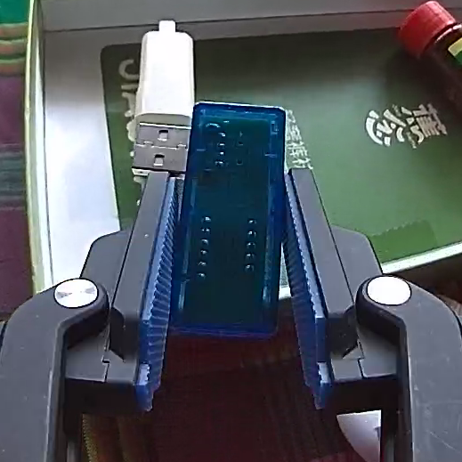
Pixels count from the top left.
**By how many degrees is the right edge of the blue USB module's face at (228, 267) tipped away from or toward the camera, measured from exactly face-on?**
6 degrees away from the camera

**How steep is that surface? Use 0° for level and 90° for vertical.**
19 degrees

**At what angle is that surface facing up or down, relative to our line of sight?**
3 degrees up

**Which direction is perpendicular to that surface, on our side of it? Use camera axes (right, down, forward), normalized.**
(0.10, -0.11, -0.99)

